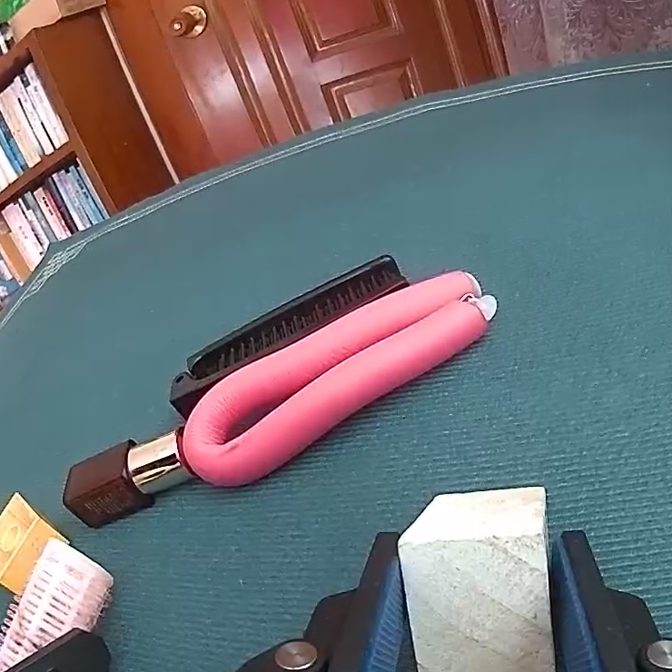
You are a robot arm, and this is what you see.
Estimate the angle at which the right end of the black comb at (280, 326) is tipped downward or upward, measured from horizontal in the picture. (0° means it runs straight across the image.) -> 28° upward
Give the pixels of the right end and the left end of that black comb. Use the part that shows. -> (400, 266) and (165, 391)
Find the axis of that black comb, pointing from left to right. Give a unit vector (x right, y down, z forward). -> x=0.89, y=-0.45, z=-0.02
